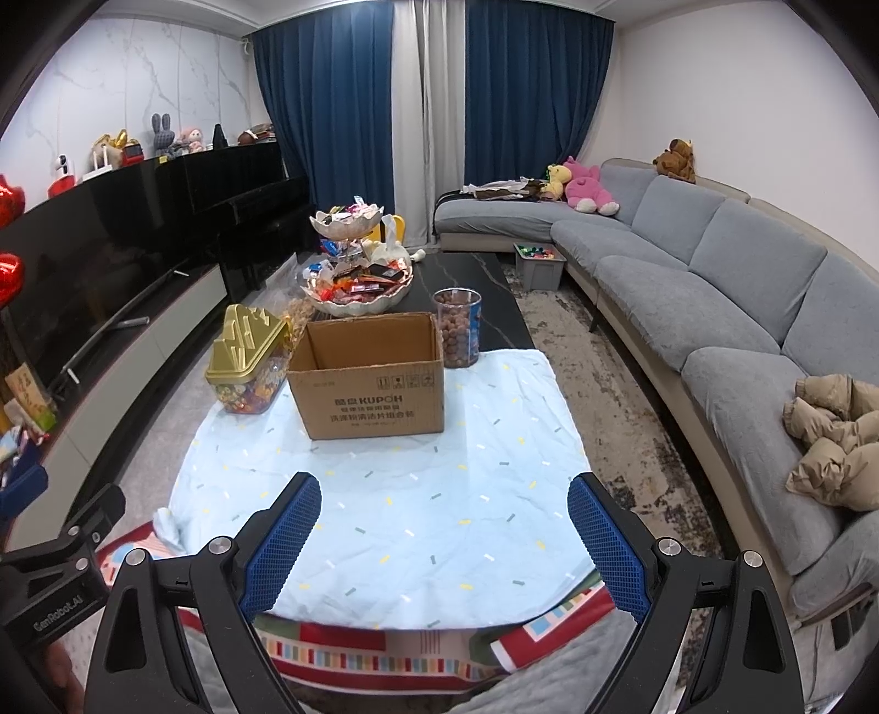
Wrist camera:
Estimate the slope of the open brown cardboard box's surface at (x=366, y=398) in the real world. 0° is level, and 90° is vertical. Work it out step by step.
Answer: Normal (right, down, forward): (0.09, 0.59, -0.80)
Up: (-0.04, -0.81, -0.58)
Result: 89 deg
